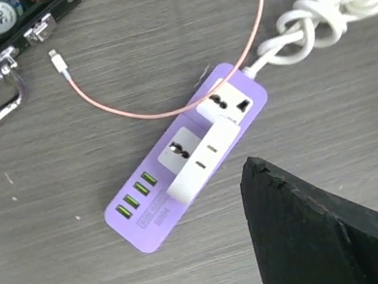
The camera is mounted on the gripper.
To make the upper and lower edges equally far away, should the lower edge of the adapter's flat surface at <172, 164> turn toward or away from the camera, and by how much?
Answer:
turn it 4 degrees away from the camera
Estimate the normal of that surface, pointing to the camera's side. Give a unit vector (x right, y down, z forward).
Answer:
[0.10, -0.12, -0.99]
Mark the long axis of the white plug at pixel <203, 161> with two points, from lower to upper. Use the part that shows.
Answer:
<176, 201> and <230, 120>
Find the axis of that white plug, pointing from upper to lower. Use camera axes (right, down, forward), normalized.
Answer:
[-0.55, 0.82, -0.13]
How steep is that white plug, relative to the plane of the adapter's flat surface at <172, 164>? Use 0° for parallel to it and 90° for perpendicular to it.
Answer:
1 degree
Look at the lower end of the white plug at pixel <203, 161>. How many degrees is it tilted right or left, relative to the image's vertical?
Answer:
34 degrees left
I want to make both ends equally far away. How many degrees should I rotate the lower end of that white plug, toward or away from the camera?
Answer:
turn it 7 degrees away from the camera
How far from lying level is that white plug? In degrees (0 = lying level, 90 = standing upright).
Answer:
1 degree
